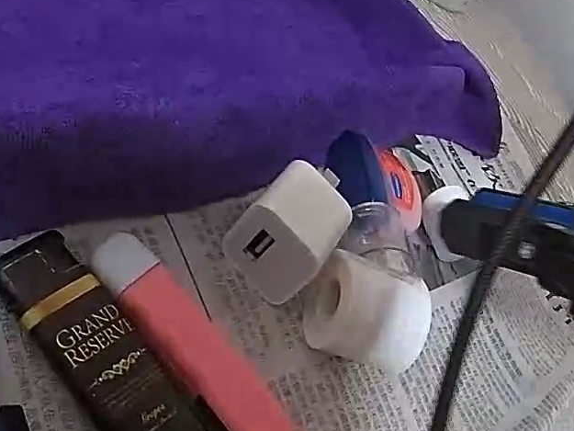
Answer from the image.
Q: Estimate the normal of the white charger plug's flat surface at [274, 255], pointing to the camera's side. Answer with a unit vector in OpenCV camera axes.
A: [-0.46, 0.43, -0.78]
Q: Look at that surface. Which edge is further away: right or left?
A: Left
